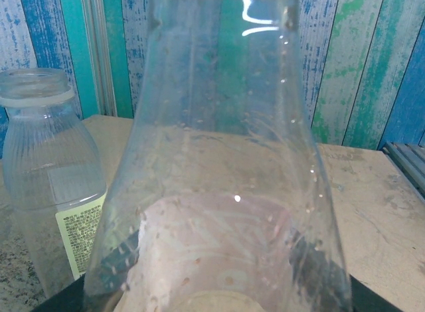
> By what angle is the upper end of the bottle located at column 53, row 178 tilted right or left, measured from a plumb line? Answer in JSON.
{"direction": "right", "degrees": 6}
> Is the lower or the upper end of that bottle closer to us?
upper
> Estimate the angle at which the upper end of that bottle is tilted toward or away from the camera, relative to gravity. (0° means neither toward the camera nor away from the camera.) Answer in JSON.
{"direction": "away", "degrees": 7}
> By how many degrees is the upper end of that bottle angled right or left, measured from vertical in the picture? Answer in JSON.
{"direction": "left", "degrees": 8}
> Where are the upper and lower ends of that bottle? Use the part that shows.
column 37, row 68 and column 69, row 289
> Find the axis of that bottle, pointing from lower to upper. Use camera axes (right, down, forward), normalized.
(0.05, -0.95, -0.30)
